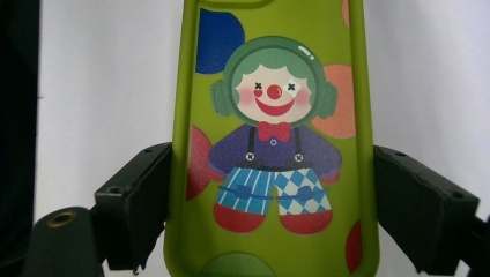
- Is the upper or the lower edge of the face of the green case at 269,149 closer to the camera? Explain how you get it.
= Normal (right, down, forward): [0.00, -0.20, -0.98]
Result: the lower edge
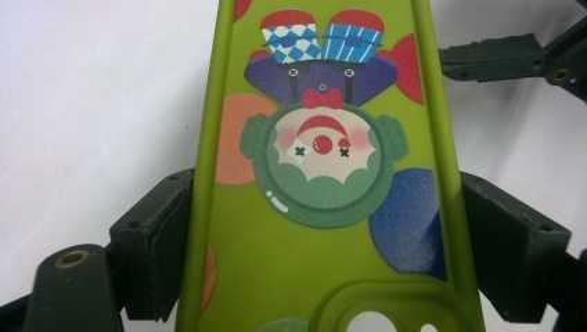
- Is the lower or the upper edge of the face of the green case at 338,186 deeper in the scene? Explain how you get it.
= Normal (right, down, forward): [-0.04, -0.31, -0.95]
Result: the upper edge
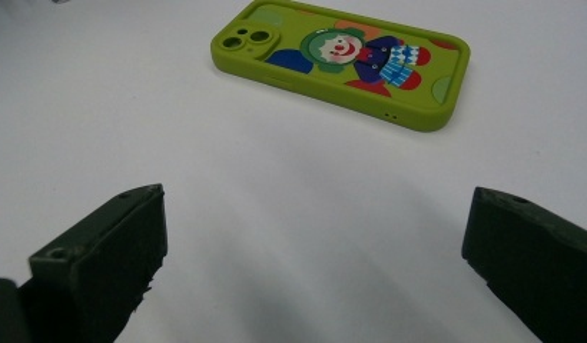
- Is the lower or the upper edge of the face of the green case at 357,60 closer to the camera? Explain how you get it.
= Normal (right, down, forward): [-0.02, -0.57, -0.82]
Result: the lower edge
